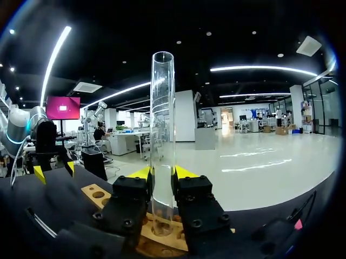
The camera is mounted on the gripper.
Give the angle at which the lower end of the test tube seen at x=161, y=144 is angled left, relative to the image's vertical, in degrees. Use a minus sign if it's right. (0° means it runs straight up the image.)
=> 0
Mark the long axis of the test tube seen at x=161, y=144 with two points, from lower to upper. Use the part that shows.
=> x=162, y=236 and x=163, y=51
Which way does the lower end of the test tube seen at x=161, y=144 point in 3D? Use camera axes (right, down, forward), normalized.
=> x=0.00, y=1.00, z=-0.03
